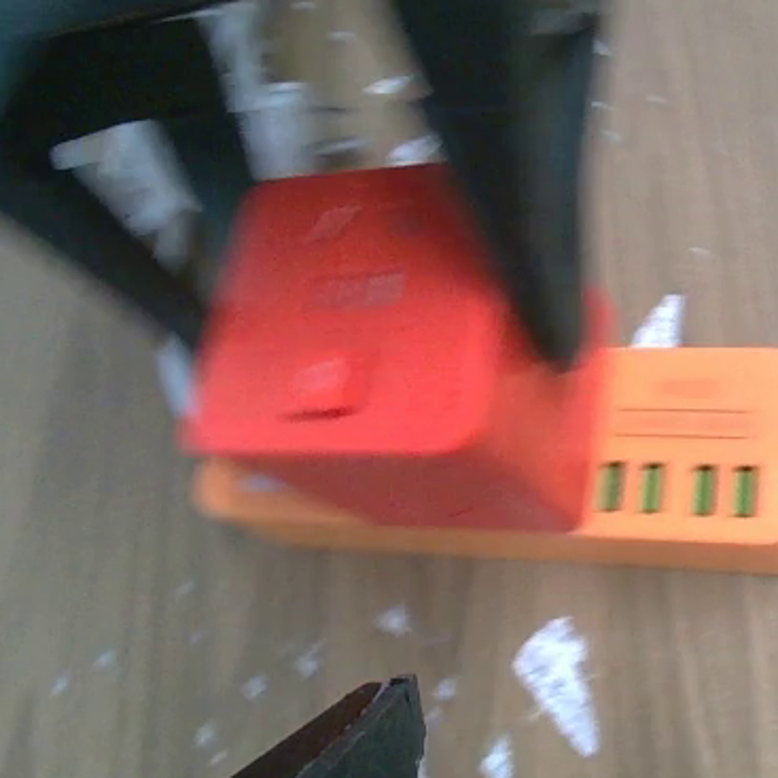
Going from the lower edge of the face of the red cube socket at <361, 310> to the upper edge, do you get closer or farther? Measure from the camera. Farther
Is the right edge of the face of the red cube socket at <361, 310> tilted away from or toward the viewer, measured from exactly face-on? Toward the viewer
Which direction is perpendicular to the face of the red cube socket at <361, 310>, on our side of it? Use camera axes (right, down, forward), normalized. (-0.51, -0.29, -0.81)
